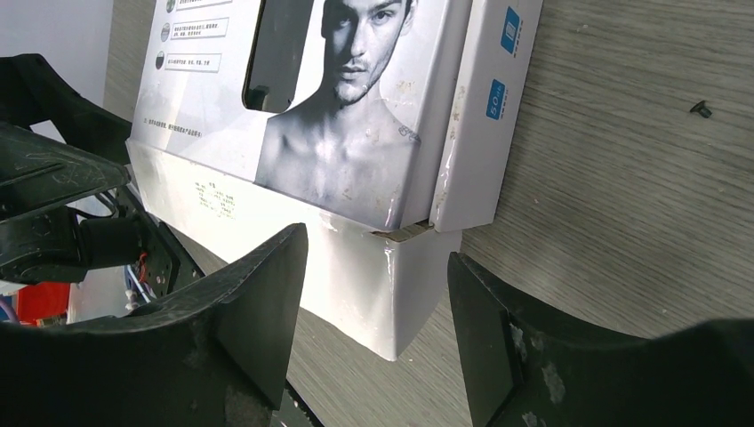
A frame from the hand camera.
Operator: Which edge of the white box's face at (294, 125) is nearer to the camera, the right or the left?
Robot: right
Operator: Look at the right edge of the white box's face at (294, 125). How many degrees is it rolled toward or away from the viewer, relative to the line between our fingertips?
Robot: toward by 37 degrees
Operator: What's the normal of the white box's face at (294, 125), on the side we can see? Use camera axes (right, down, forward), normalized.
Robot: (-0.61, -0.05, -0.79)
